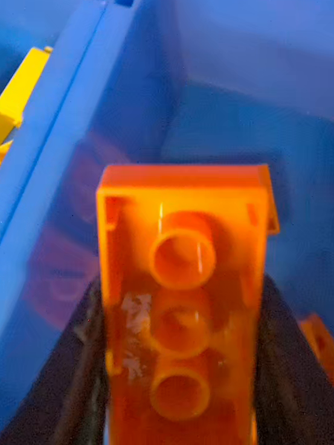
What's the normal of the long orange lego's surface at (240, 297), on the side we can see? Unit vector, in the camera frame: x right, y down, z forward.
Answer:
(-0.02, 0.44, -0.90)
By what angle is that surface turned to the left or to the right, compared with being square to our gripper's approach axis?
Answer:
to the left by 1°
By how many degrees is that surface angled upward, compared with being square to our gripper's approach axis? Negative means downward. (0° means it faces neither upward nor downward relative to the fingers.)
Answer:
19
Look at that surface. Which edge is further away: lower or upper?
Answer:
the lower edge
